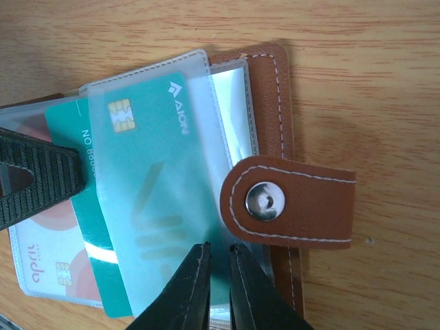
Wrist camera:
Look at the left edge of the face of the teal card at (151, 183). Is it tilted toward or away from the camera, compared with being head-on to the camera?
away
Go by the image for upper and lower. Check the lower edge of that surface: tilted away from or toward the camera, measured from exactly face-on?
away
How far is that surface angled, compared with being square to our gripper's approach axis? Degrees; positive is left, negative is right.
13
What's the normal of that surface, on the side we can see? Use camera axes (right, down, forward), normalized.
[-0.22, 0.16, -0.96]
